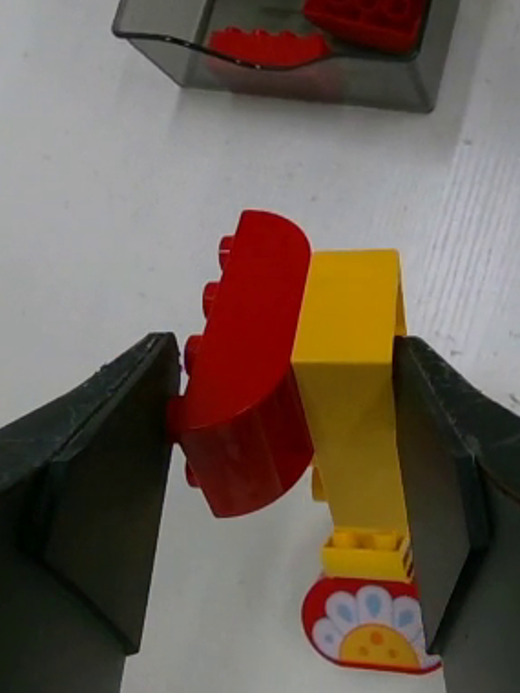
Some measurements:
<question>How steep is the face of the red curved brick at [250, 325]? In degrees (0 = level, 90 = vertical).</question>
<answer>34 degrees.</answer>
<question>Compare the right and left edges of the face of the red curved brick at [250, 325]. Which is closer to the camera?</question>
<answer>The right edge.</answer>
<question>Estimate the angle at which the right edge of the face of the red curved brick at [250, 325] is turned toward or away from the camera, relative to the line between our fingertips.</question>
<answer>7 degrees toward the camera.</answer>
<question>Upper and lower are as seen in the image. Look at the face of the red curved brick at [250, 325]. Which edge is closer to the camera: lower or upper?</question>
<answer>The lower edge.</answer>
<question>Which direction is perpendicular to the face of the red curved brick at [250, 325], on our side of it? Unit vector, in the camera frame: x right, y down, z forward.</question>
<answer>(-0.19, -0.65, -0.74)</answer>
